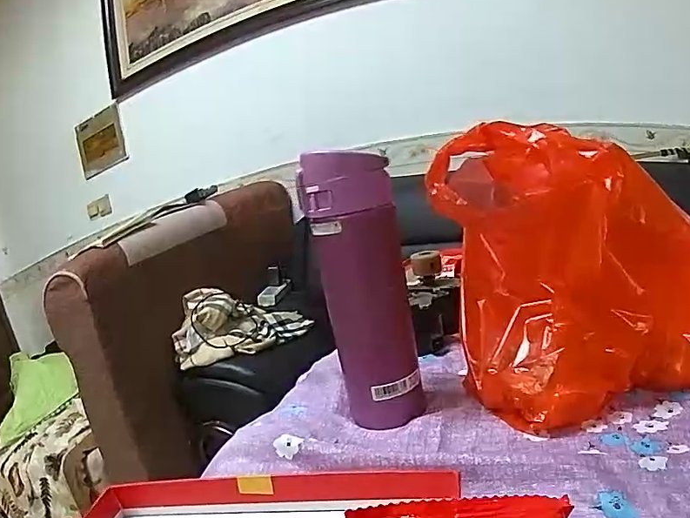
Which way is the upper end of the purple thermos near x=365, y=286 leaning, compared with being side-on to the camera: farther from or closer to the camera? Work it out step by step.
Ends: upper x=341, y=145; lower x=392, y=428
Axis, lower to upper (right, down, forward): [-0.19, -0.96, -0.18]
Result: Closer
